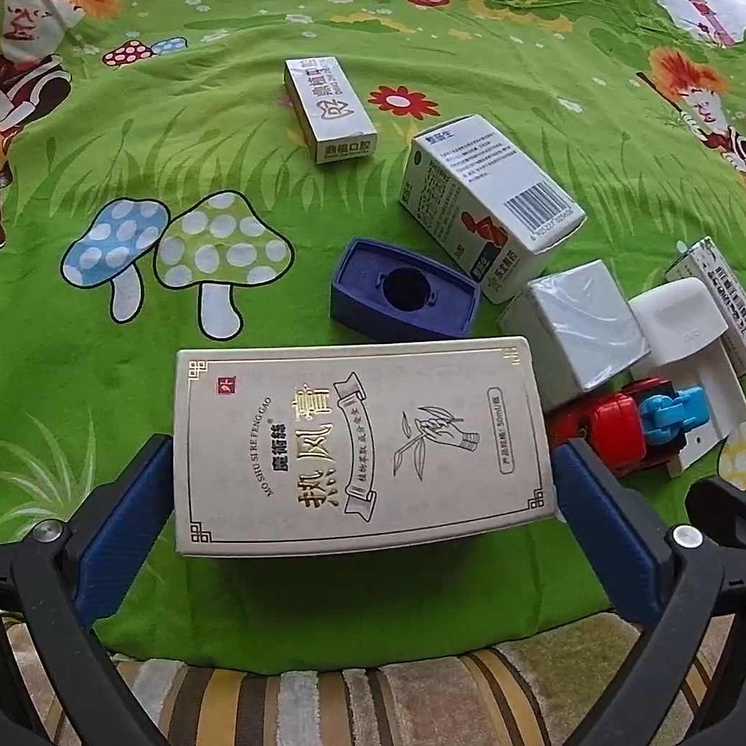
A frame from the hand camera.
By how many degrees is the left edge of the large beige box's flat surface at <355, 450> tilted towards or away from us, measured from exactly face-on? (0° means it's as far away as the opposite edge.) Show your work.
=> Normal (right, down, forward): [0.15, -0.35, -0.92]
Result: 7 deg towards
